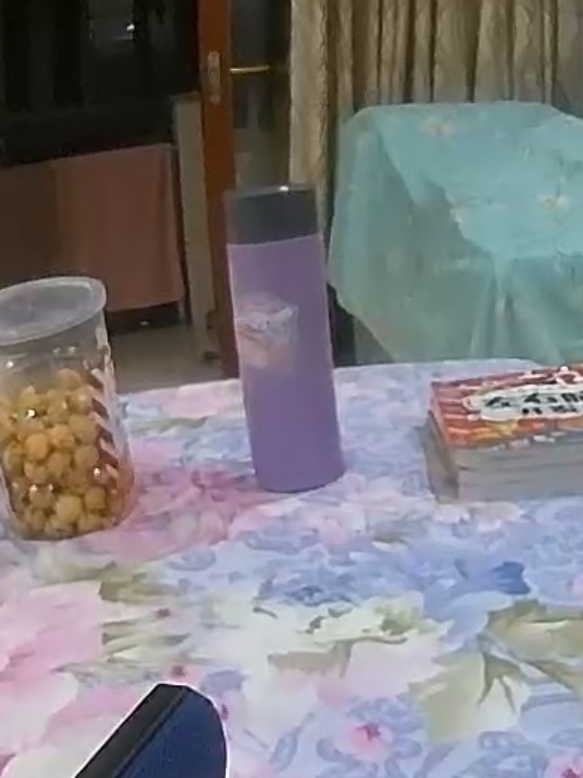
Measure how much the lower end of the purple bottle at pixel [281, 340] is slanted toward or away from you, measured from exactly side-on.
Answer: 11° away from me
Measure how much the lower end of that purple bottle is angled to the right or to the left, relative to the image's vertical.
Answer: 6° to the right
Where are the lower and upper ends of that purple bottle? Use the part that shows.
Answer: [301, 492] and [266, 187]
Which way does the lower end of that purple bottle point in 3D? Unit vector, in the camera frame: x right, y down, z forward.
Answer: [0.12, 0.96, 0.23]
